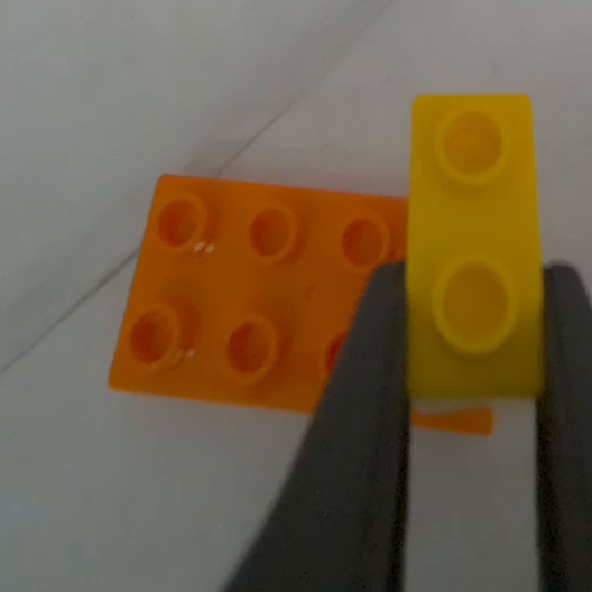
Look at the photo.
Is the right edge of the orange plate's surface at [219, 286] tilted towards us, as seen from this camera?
yep

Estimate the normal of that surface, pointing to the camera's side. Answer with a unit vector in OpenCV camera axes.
x=-0.24, y=-0.01, z=-0.97

